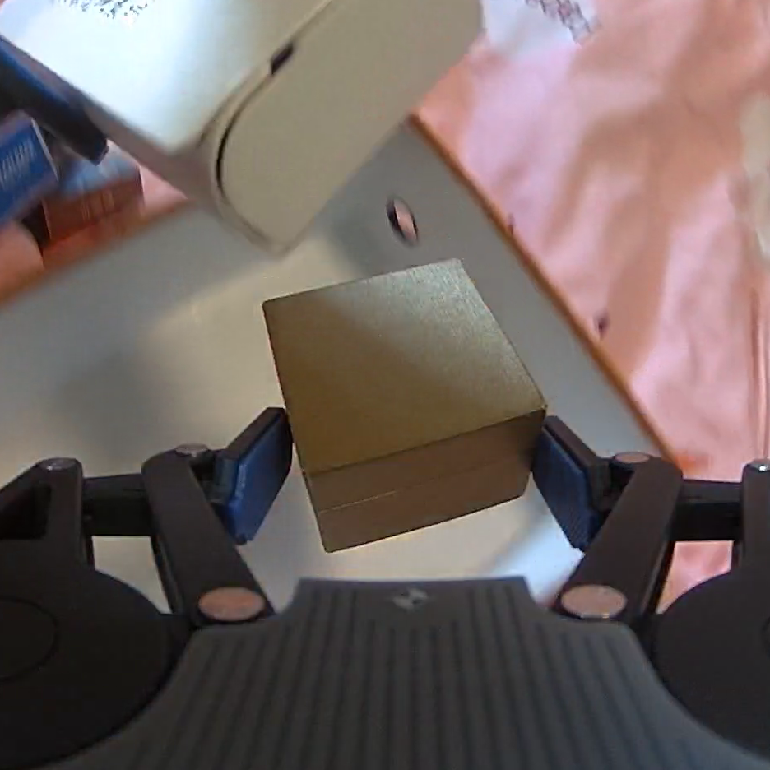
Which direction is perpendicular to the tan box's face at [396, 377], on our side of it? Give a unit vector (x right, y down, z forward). x=-0.06, y=-0.55, z=-0.83
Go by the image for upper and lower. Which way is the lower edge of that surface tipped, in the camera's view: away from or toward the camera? toward the camera
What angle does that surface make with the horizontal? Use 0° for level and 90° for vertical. 32°
